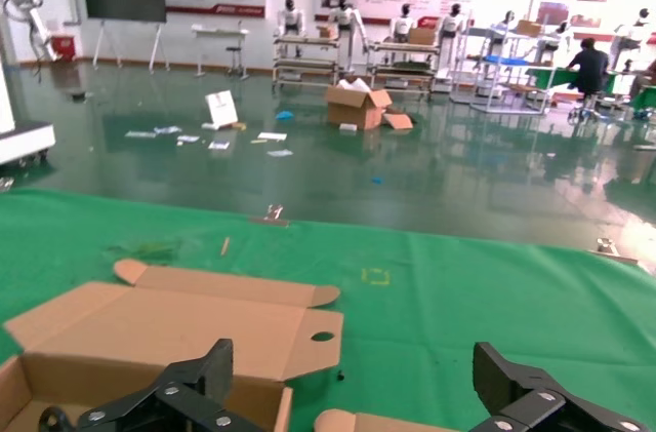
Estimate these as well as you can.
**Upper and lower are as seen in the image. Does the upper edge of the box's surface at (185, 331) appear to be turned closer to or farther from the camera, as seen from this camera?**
Farther from the camera.

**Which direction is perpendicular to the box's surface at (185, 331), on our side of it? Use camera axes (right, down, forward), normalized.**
[0.08, -0.98, -0.17]

